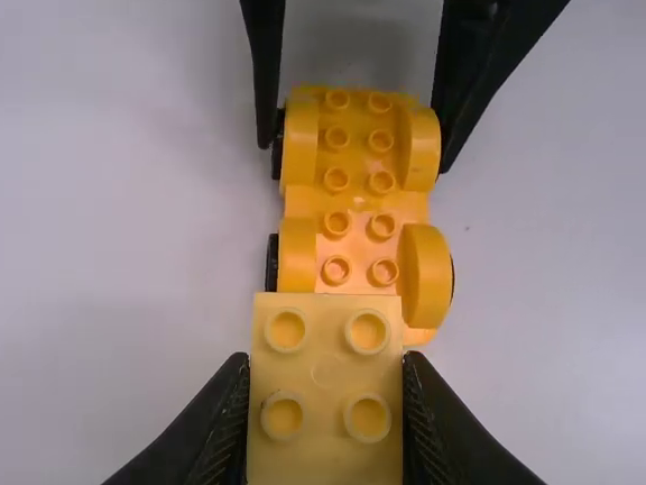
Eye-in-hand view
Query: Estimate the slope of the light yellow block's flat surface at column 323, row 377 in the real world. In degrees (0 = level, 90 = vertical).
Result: 7°
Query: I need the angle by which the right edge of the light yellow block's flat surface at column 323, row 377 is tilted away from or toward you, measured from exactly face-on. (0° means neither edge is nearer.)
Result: 2° away from me
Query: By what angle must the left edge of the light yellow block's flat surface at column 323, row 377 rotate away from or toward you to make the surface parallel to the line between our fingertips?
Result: turn it 1° away from me
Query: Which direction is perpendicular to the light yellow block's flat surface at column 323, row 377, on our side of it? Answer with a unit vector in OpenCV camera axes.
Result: (0.03, -0.25, -0.97)
